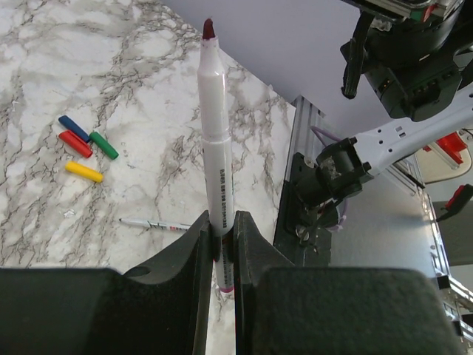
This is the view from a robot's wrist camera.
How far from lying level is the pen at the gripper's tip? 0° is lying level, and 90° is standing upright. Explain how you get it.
Ends: lower (225, 292); upper (209, 18)
Axis, upper to lower (right, down, forward): [0.01, 0.79, 0.61]
Up: [0.55, -0.46, -0.70]
Result: 52°
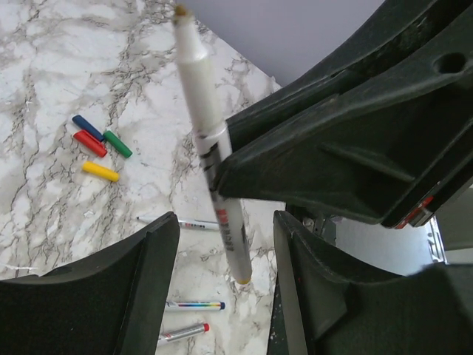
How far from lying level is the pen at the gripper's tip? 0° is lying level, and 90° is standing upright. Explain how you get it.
Ends: lower (243, 284); upper (179, 5)
Axis, upper to lower (right, down, forward): [0.12, 0.73, 0.67]
Up: [0.56, -0.44, -0.70]
Result: 46°
